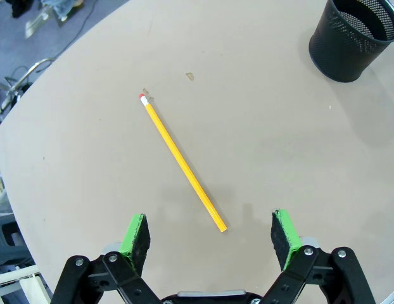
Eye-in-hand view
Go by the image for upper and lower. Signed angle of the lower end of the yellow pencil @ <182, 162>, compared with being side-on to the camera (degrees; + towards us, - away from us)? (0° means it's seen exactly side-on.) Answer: 12
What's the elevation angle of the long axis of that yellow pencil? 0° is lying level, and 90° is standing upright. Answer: 0 degrees
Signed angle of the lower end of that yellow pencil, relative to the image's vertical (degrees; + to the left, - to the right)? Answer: -31
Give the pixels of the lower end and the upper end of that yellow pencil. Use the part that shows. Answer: <224, 230> and <141, 93>
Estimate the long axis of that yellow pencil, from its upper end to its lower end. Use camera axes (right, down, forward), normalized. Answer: (0.52, 0.83, -0.19)
